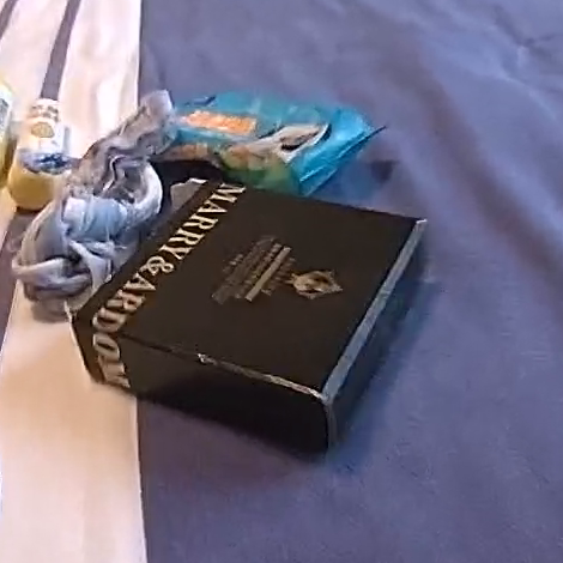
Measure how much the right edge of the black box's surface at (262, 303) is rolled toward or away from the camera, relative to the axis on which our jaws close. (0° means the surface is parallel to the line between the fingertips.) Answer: Toward by 4°
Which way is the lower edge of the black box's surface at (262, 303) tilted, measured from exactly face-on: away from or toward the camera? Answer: Toward
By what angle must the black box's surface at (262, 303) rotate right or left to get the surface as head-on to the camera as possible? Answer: Turn it right by 7°
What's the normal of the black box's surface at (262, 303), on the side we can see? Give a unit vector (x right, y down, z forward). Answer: [-0.07, -0.75, -0.65]
